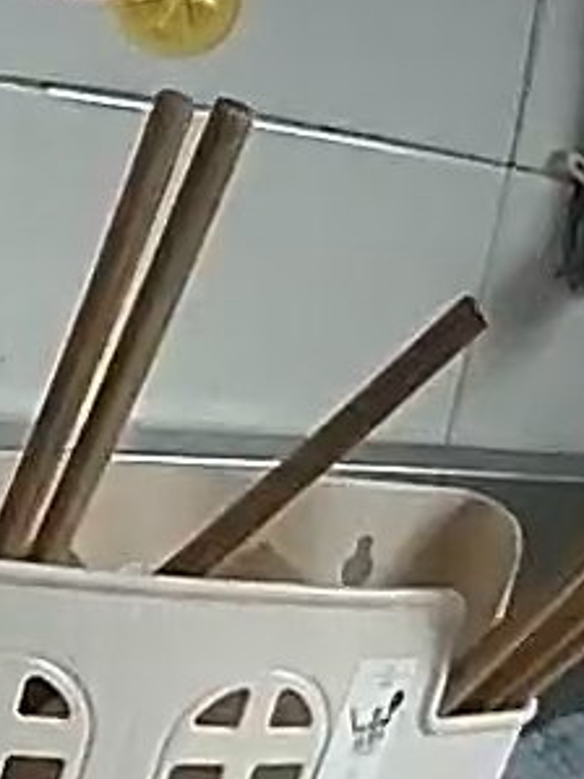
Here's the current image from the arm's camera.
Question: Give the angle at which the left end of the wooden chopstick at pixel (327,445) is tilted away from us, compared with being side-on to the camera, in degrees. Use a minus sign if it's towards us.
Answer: 14

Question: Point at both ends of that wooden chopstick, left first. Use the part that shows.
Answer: (169,583) and (480,305)

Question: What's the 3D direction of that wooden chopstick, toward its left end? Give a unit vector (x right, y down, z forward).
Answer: [-0.72, 0.65, 0.23]

